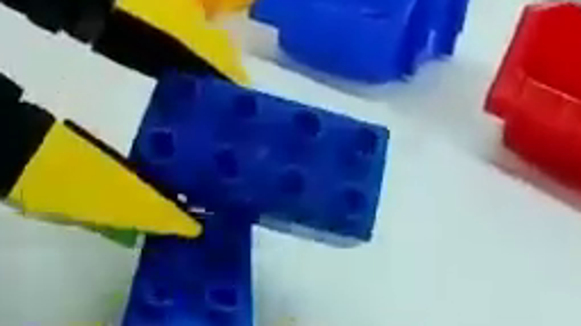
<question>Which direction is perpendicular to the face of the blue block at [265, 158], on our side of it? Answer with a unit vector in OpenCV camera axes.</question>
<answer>[0.14, -0.21, -0.97]</answer>
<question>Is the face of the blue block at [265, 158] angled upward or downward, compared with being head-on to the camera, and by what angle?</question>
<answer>up by 13°</answer>
